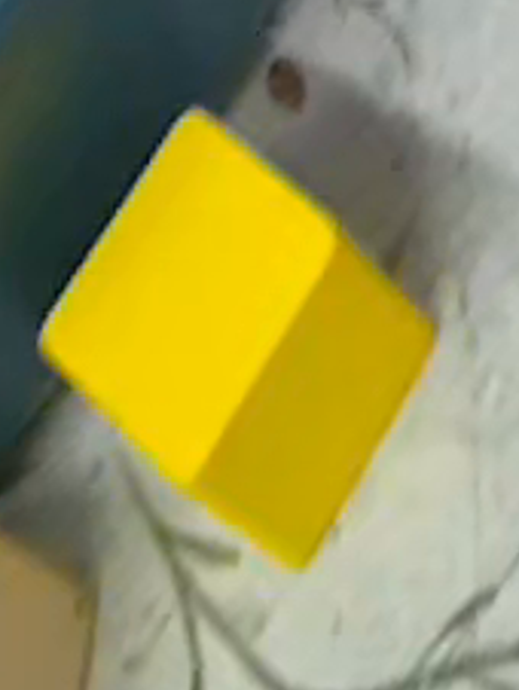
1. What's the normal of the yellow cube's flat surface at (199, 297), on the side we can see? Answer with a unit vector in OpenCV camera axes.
x=-0.45, y=-0.32, z=-0.83
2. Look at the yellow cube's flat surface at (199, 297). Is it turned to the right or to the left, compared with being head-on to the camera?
left
